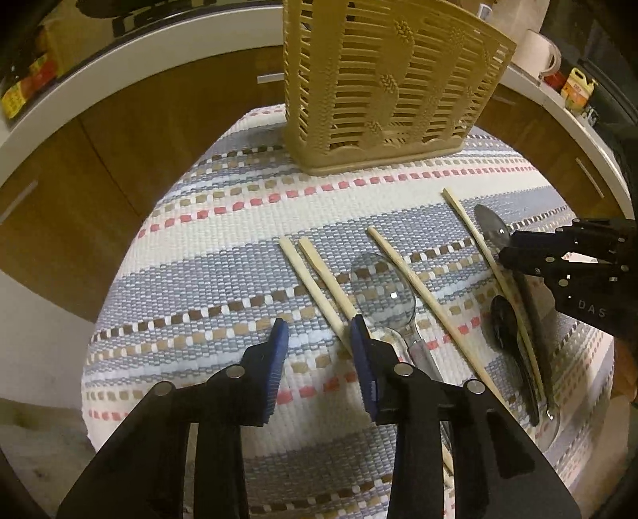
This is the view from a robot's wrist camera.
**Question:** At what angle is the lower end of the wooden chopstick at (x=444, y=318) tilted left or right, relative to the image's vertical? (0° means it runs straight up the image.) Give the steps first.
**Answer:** Ends: lower (x=508, y=414); upper (x=368, y=227)
Result: 37° right

